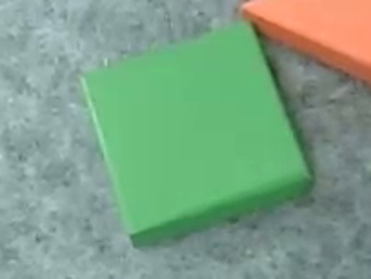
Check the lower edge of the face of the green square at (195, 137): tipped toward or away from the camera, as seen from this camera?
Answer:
Toward
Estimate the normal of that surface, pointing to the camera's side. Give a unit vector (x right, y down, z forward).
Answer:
[-0.06, -0.39, -0.92]
